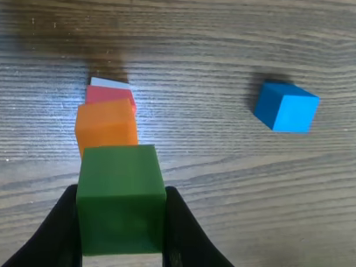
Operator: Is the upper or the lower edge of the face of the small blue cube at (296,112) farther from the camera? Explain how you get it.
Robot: Normal (right, down, forward): [0.22, 0.44, -0.87]
Result: lower
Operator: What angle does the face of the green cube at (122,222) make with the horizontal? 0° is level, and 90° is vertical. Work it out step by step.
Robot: Normal (right, down, forward): [0.15, 0.33, -0.93]
Up: [0.25, 0.45, -0.86]
Result: 10°
